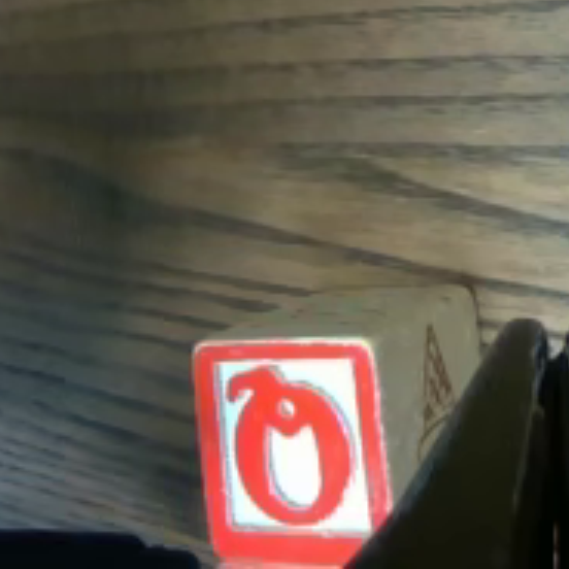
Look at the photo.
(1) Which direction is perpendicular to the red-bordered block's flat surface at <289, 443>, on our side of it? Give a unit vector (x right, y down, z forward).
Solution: [-0.58, 0.21, -0.79]
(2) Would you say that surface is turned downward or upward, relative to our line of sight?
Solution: down
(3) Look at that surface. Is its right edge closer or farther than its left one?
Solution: closer
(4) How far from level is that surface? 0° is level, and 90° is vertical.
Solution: 1°
